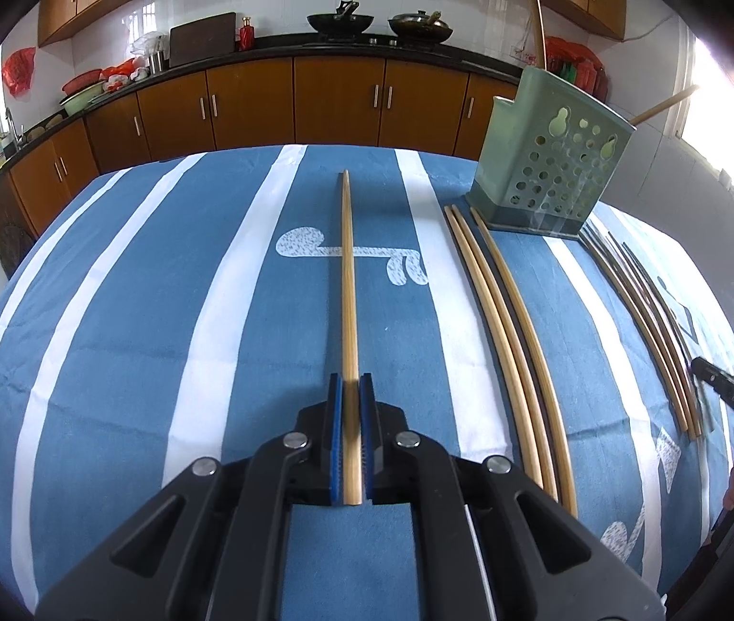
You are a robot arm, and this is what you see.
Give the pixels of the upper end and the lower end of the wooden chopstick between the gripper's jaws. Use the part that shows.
(345, 170) and (354, 504)
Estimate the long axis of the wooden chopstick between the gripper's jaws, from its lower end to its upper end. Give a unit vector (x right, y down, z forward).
x=-0.06, y=-0.78, z=0.63
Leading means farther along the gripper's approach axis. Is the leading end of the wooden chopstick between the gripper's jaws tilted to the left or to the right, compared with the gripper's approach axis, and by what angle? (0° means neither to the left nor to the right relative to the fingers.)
To the left by 1°.
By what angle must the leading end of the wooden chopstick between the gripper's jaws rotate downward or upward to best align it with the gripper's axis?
Turn it downward by 36°.
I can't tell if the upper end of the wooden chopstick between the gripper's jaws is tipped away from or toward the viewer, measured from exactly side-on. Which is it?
Away from the viewer.
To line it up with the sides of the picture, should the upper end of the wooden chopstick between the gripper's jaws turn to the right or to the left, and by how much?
Turn it to the right by 1°.
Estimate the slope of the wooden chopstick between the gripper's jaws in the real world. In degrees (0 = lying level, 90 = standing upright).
1°.
